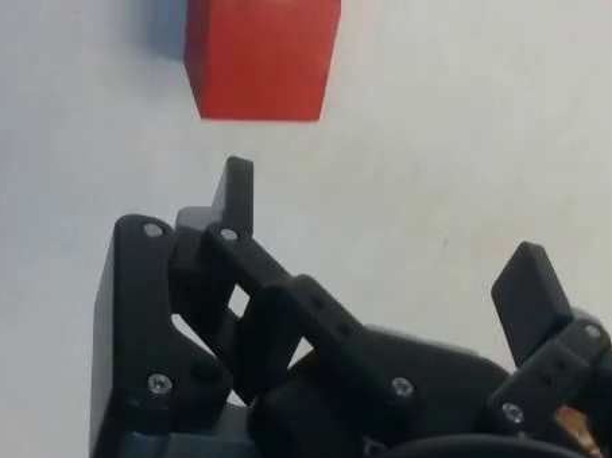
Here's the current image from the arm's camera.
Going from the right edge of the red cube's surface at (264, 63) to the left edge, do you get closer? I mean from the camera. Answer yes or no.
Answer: Yes
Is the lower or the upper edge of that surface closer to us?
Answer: Upper
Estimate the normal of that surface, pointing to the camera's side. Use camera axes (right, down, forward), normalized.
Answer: x=0.24, y=0.65, z=-0.72
